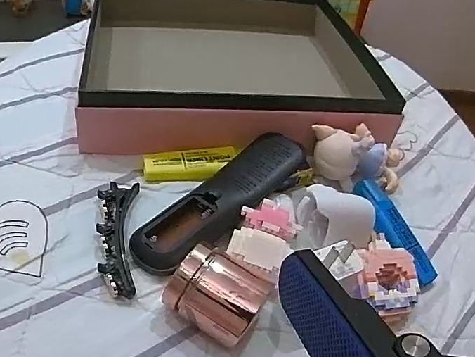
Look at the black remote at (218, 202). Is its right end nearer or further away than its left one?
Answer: Further away
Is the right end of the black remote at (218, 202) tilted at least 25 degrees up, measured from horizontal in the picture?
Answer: Yes
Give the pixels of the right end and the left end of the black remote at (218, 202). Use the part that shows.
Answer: (294, 137) and (138, 263)
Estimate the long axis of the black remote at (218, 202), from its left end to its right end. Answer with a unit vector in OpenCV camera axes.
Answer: x=0.67, y=-0.54, z=0.51
